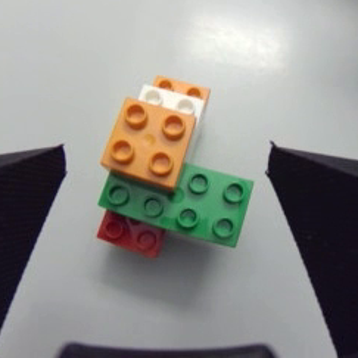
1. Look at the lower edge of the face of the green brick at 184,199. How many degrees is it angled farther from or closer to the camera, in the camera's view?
Closer by 7°
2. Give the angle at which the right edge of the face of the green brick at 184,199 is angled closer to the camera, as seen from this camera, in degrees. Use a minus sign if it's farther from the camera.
-1
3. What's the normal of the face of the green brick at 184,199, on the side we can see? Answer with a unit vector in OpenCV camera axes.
[0.00, -0.18, -0.98]
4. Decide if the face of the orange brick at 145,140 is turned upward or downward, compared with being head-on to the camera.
Up
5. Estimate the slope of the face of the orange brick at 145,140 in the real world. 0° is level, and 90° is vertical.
2°
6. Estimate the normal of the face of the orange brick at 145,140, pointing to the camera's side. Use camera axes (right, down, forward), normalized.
[0.01, -0.18, -0.98]
